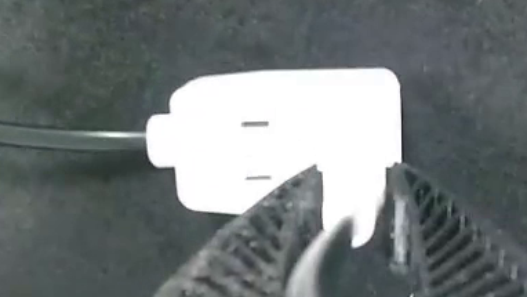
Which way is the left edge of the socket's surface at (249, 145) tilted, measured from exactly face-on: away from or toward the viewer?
Away
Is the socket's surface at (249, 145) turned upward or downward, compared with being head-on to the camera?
Down
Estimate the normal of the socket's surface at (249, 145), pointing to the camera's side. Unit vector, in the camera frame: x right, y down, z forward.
[-0.41, 0.18, -0.89]
